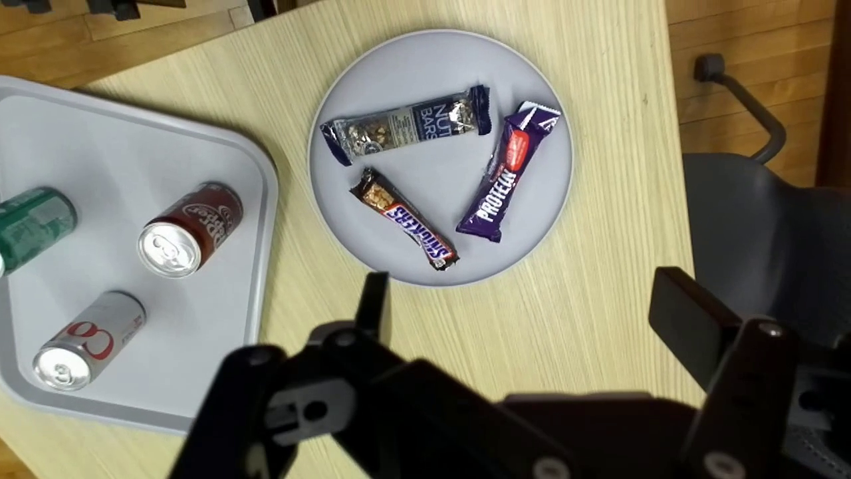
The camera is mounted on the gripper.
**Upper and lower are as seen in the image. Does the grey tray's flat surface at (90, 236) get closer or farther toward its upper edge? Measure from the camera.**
closer

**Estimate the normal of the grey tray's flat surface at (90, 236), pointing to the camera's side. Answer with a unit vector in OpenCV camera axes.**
[0.00, 0.42, -0.91]

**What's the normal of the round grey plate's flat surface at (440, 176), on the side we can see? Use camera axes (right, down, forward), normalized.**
[0.00, 0.43, -0.90]

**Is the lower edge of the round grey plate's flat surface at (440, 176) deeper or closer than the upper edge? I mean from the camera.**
deeper

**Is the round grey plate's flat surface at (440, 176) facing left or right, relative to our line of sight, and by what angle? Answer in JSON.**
{"direction": "right", "degrees": 2}

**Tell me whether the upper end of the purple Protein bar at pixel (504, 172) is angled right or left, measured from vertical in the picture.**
right

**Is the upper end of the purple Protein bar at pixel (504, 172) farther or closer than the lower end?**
closer

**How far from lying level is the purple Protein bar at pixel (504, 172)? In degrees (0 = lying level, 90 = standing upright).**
1°

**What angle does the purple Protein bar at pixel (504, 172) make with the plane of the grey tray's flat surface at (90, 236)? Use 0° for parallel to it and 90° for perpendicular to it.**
1°

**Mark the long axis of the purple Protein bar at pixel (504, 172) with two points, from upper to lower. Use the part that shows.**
(538, 101) and (472, 239)

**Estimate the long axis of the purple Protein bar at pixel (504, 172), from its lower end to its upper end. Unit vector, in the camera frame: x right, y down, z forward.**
[0.36, -0.84, -0.41]

